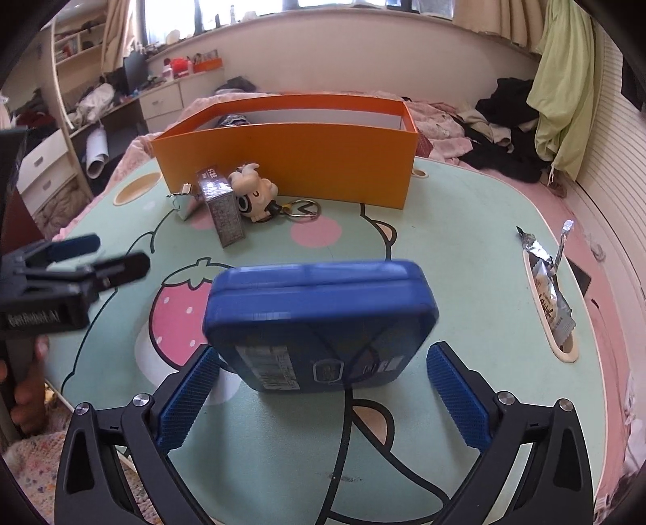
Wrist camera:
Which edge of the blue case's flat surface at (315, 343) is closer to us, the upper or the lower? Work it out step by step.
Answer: Normal (right, down, forward): [0.05, 0.69, -0.72]
Result: upper
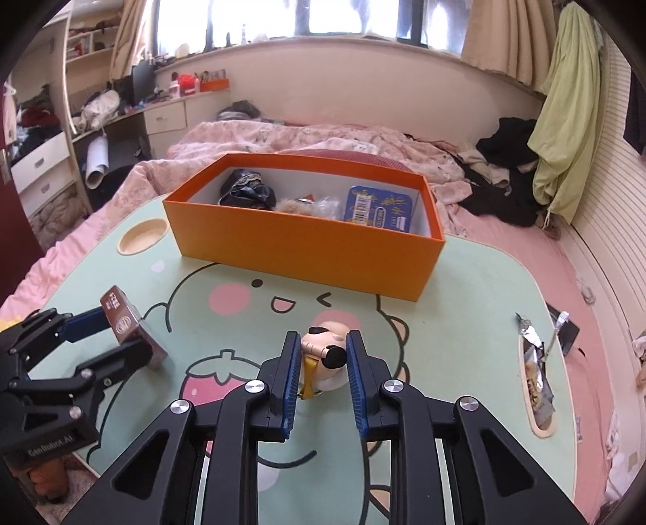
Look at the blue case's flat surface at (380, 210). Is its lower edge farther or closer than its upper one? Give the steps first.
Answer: Normal (right, down, forward): [-0.25, -0.16, -0.96]
Result: closer
